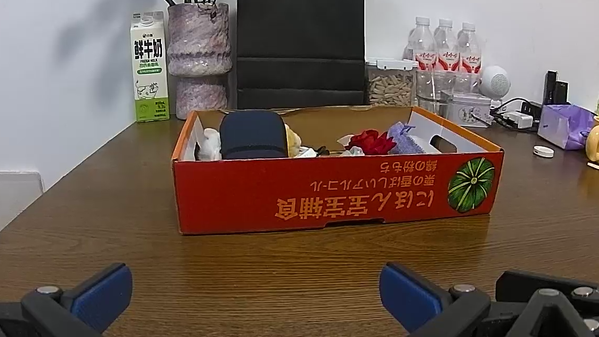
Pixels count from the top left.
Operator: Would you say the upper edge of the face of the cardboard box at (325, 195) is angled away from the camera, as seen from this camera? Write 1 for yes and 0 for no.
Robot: 0
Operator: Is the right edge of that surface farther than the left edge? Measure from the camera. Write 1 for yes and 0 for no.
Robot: 1
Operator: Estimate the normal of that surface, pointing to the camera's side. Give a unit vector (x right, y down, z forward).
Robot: [0.17, 0.38, -0.91]
